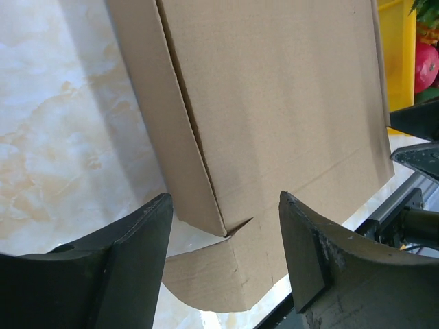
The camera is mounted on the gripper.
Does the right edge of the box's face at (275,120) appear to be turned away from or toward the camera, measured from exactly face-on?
Away from the camera
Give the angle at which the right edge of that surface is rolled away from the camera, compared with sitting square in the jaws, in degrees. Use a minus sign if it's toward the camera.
38
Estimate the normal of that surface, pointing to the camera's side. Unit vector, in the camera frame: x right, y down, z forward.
(0.59, 0.03, -0.81)
